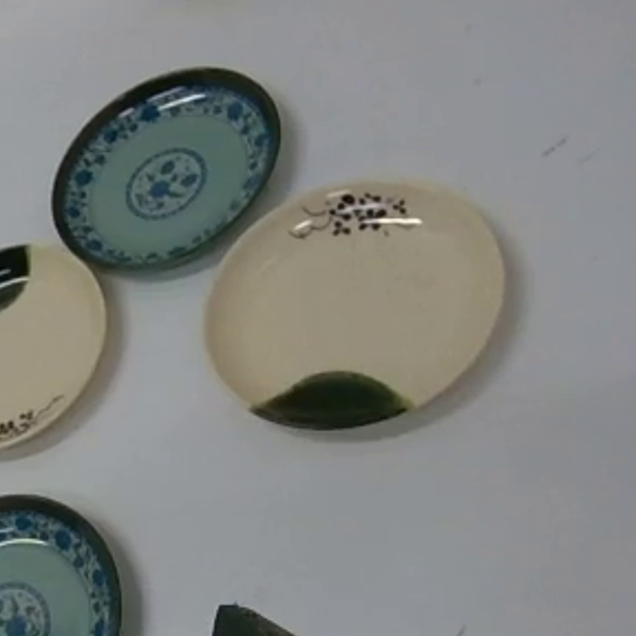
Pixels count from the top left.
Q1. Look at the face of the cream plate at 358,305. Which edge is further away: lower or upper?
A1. upper

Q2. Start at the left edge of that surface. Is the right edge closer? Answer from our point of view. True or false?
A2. true

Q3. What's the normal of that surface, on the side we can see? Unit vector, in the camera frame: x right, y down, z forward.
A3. x=-0.18, y=-0.51, z=-0.84

